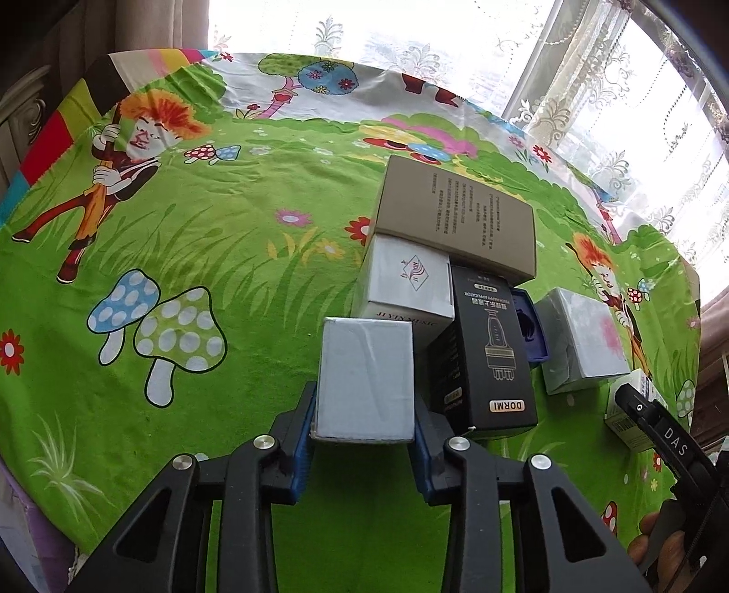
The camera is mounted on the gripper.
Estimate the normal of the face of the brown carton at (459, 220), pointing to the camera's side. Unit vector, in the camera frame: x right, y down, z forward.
(0.12, -0.18, -0.98)
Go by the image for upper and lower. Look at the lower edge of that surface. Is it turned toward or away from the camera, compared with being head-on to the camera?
Toward the camera.
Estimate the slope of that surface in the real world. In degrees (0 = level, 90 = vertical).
25°.
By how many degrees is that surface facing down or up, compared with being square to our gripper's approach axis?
Up by 22°.
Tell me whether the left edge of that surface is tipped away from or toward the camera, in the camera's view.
Toward the camera.
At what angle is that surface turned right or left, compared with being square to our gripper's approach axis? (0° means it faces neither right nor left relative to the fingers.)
Right by 6°.
